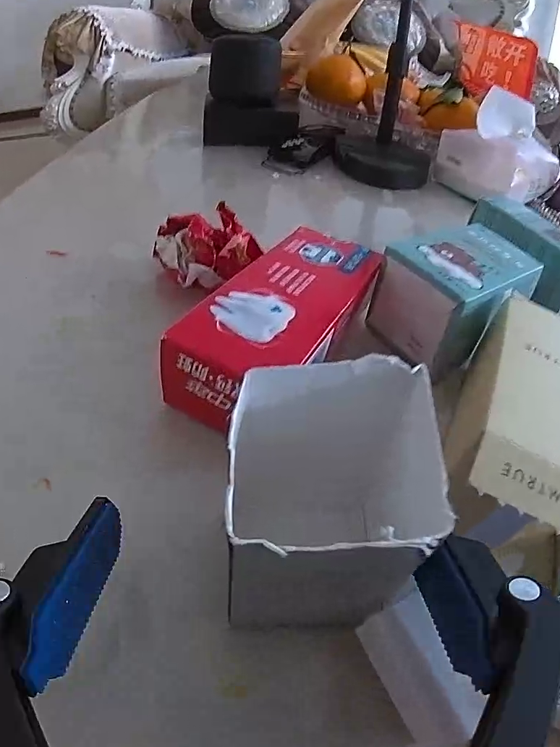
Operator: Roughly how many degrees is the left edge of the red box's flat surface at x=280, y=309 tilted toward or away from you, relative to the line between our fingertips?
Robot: Toward by 2 degrees.
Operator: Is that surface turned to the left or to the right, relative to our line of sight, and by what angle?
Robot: Right by 7 degrees.
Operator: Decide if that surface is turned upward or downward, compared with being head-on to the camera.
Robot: Up.
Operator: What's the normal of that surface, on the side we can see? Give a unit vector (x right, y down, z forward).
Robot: (0.08, -0.69, -0.72)
